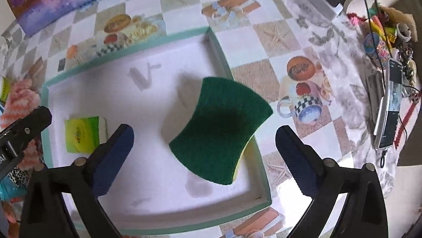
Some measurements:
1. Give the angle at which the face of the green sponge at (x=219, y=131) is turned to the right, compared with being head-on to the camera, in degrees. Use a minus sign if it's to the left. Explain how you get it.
Normal (right, down, forward): x=-0.34, y=-0.07, z=-0.94
Result: -17
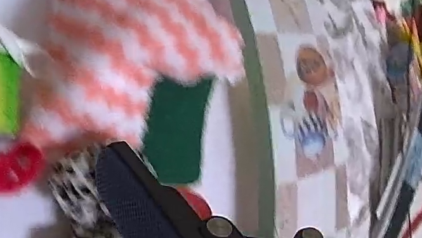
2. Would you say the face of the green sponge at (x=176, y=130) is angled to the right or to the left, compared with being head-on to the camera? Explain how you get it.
Normal (right, down, forward): x=0.72, y=-0.10, z=-0.68
Result: right
